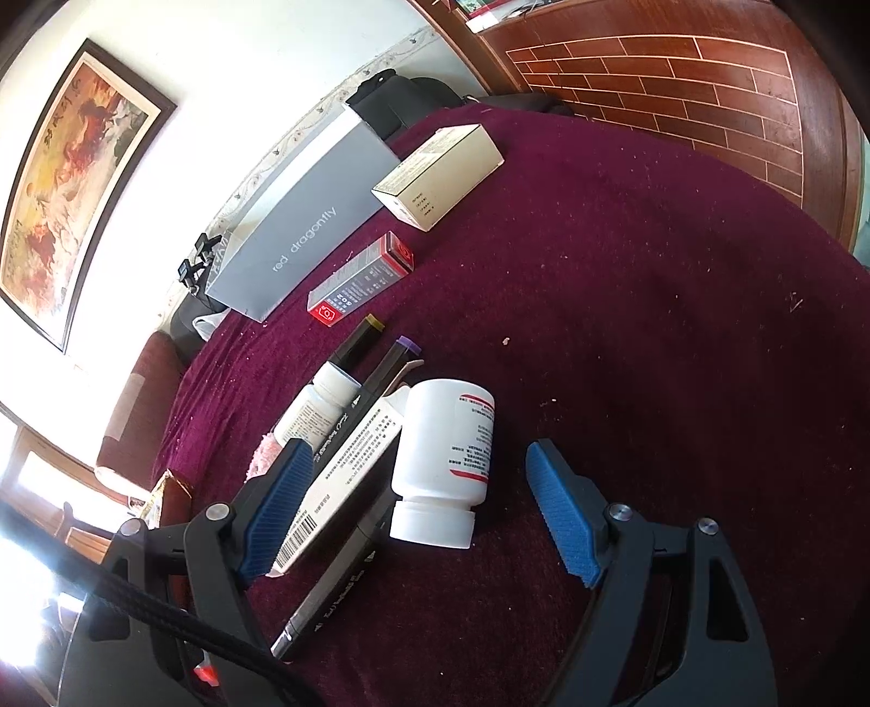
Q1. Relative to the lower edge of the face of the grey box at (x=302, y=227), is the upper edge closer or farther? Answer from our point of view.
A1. Closer.

